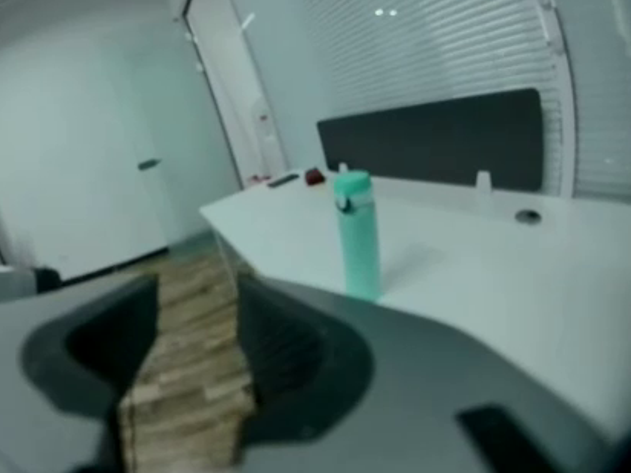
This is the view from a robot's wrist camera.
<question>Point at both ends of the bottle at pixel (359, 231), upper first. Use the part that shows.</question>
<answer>(349, 164) and (362, 301)</answer>
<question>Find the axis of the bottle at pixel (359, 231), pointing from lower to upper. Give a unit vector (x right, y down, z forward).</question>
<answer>(-0.14, -0.86, -0.50)</answer>
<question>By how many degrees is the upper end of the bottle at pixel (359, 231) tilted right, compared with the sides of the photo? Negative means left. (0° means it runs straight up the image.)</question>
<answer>-5</answer>
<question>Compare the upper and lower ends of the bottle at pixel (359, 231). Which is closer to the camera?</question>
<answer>The upper end</answer>
